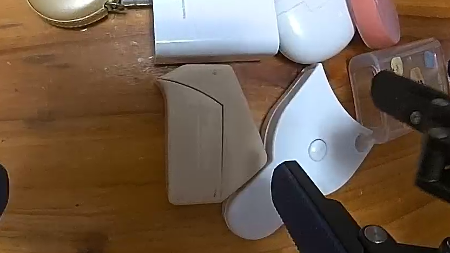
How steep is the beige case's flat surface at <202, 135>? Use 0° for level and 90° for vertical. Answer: 4 degrees
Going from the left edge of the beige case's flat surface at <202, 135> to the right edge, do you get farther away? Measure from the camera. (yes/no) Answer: Yes
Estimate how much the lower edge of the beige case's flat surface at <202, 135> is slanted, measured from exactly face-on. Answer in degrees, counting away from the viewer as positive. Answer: 5
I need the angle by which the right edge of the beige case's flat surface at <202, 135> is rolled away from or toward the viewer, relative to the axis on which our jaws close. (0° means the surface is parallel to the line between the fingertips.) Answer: Away by 1 degree
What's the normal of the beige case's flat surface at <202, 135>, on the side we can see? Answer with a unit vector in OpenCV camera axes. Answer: (0.29, 0.06, -0.96)
